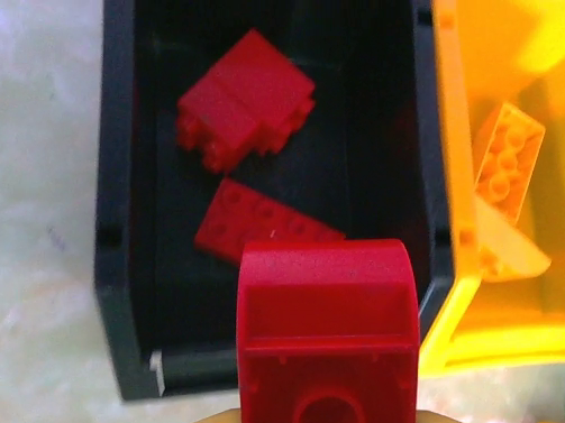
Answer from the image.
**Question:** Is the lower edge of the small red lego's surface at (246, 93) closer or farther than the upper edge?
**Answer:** Closer.

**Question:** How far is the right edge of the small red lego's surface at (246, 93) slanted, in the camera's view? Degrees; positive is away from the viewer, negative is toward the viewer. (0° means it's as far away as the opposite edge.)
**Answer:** 10

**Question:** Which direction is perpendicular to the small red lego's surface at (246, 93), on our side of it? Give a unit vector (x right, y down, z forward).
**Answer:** x=0.22, y=-0.25, z=-0.94

